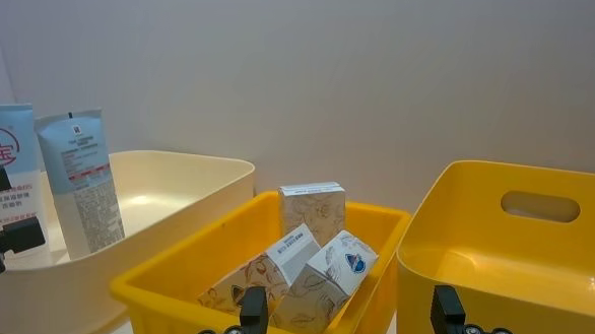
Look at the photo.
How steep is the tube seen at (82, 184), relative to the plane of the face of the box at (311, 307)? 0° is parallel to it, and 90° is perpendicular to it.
2°
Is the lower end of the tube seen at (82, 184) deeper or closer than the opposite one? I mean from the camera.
deeper
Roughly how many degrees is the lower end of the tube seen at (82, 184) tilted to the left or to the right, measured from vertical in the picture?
right by 13°
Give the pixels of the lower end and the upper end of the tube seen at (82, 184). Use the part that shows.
(98, 254) and (65, 111)
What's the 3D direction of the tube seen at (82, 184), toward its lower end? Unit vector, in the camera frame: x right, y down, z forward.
x=-0.02, y=0.95, z=0.30
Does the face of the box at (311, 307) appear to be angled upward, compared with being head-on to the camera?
no
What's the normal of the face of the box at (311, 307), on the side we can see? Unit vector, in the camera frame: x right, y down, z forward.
x=-0.46, y=0.23, z=-0.85
